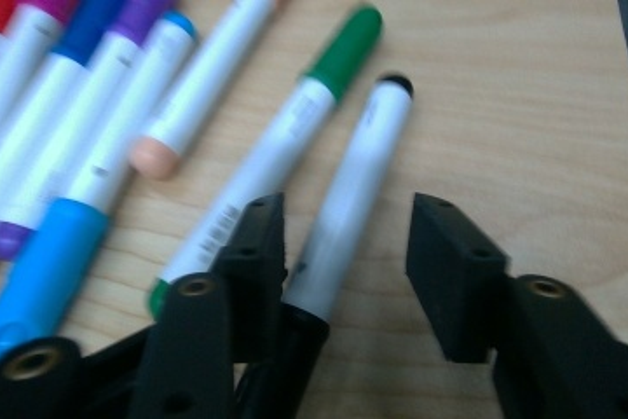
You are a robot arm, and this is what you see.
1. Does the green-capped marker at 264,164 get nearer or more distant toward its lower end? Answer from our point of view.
nearer
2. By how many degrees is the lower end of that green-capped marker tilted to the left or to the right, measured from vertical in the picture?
37 degrees left
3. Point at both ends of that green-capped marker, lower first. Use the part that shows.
151,314 and 379,12
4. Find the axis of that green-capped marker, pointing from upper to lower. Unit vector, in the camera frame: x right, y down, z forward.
(-0.52, 0.79, -0.33)
